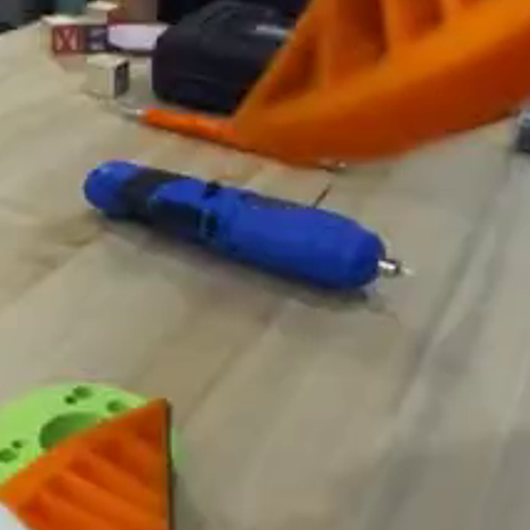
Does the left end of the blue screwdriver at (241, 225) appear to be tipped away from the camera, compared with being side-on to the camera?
yes
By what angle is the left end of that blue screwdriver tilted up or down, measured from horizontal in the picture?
up by 17°
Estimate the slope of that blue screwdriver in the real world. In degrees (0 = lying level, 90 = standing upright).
2°
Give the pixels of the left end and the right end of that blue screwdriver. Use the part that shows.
(85, 178) and (398, 273)
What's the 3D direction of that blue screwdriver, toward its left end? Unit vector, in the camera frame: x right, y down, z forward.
(-0.89, -0.29, 0.36)
